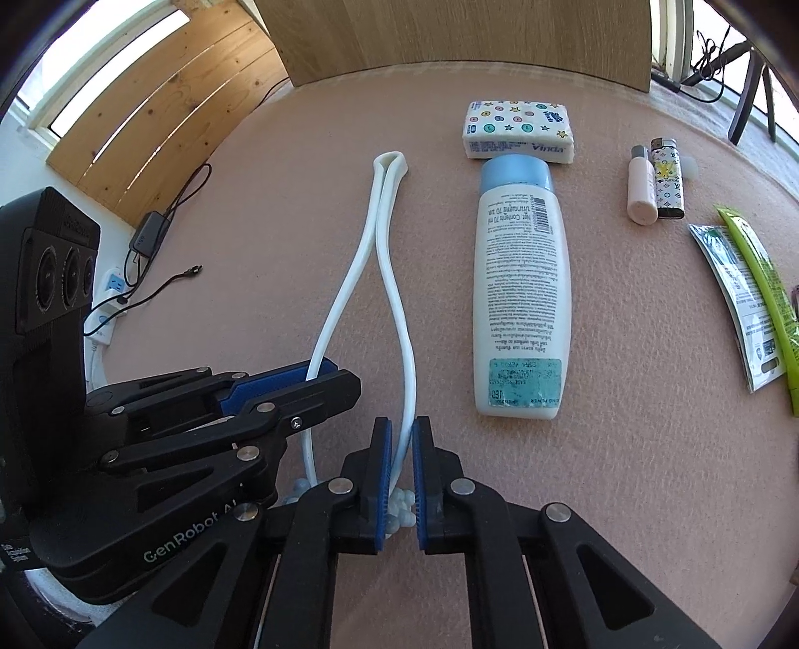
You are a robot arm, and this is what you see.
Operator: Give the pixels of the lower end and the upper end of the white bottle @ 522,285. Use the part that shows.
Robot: 520,417 and 508,154
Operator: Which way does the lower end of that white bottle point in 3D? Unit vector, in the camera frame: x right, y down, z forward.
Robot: x=-0.10, y=0.96, z=-0.27
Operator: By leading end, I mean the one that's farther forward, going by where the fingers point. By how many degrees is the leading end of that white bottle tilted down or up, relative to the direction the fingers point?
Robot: Up by 63°.
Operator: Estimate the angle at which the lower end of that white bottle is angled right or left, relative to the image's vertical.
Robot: Right by 3°.
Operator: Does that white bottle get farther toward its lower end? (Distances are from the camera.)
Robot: No.
